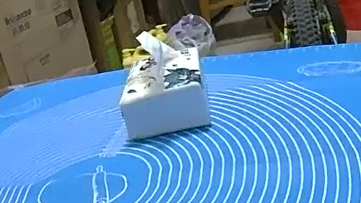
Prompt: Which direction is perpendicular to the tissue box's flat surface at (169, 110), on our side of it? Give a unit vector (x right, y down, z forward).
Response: x=-0.04, y=0.30, z=-0.95

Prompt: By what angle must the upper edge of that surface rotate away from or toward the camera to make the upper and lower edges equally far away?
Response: Turn it away from the camera by 19 degrees

